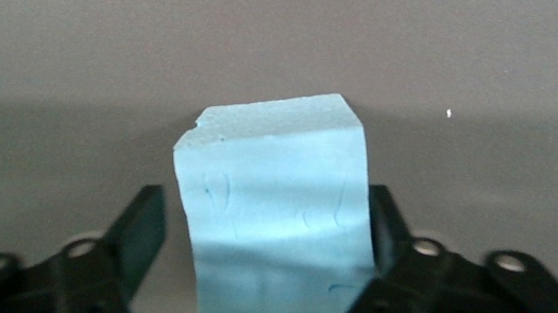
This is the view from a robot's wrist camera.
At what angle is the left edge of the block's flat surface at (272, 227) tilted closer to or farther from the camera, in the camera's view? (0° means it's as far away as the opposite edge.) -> 0 deg
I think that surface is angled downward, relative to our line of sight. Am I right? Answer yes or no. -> Yes
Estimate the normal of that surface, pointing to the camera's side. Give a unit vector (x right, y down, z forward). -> x=0.01, y=0.29, z=-0.96
